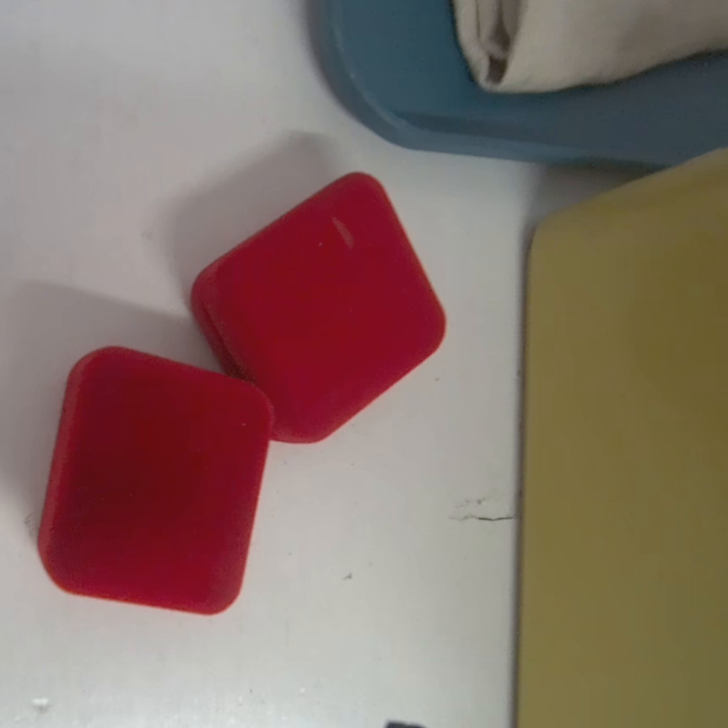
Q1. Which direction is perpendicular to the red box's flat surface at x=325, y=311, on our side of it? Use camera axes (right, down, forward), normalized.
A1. [0.57, -0.07, -0.82]

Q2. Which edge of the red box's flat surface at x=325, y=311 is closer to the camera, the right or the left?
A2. Left.

